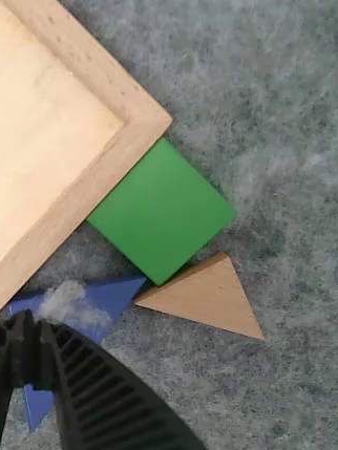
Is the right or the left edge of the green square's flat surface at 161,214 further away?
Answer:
Right.
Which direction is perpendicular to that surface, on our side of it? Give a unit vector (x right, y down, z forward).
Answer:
(0.26, 0.16, -0.95)
